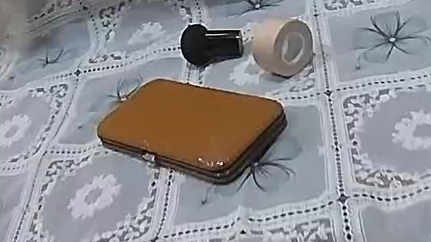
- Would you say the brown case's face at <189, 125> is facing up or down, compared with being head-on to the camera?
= up
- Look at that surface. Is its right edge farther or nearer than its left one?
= nearer
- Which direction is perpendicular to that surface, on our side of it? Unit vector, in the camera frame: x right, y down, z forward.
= (-0.33, -0.77, -0.55)
